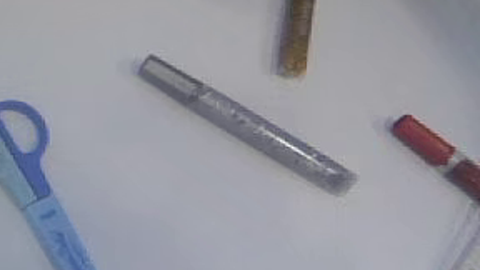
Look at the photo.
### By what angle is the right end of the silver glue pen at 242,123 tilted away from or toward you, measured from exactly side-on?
15° away

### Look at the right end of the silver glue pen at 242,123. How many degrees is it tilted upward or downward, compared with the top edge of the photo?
31° down

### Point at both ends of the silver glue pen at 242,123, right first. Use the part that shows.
350,188 and 142,63

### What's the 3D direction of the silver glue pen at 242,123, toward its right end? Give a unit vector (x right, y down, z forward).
[0.81, 0.53, 0.26]

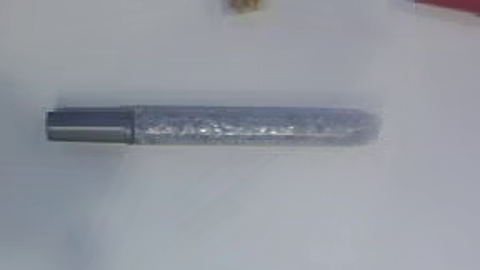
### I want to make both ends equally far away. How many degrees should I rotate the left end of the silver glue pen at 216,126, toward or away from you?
Turn it 1° away from me

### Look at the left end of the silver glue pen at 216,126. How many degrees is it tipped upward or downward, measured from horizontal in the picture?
0°

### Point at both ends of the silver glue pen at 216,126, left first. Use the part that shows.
47,124 and 379,127

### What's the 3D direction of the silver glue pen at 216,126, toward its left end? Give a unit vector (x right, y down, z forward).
[-1.00, 0.00, -0.04]

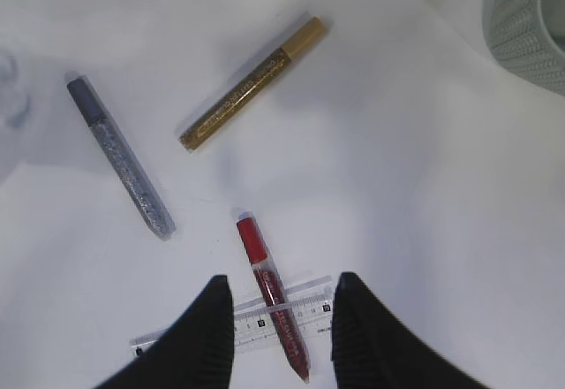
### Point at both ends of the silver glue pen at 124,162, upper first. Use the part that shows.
72,80 and 170,237

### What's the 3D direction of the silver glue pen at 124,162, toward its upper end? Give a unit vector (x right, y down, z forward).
[-0.50, -0.86, -0.09]

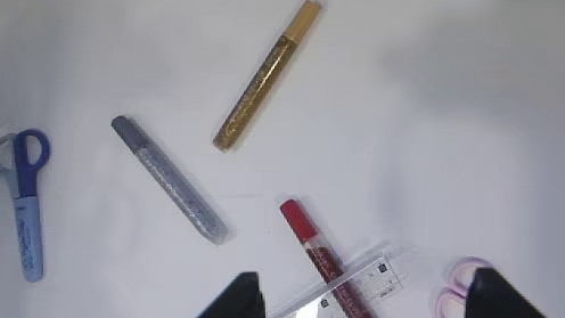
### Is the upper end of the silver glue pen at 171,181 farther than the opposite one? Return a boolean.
True

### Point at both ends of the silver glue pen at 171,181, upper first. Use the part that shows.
116,117 and 223,241

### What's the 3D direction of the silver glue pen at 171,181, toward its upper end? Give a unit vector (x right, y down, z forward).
[-0.64, -0.70, 0.31]

